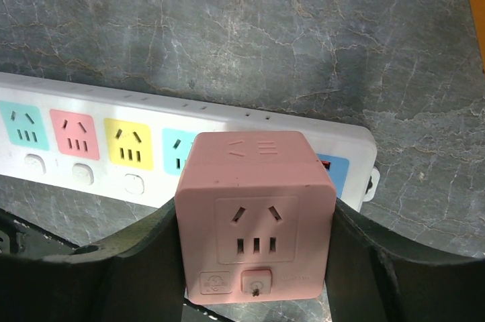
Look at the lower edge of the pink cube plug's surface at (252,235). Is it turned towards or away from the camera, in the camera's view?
Away

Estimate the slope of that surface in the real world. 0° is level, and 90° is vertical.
17°

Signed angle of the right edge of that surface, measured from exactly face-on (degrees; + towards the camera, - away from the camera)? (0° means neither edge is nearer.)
-4

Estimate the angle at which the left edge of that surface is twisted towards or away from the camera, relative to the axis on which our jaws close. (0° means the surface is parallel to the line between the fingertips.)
5° towards

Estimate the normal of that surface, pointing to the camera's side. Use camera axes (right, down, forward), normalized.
x=0.03, y=0.38, z=-0.93

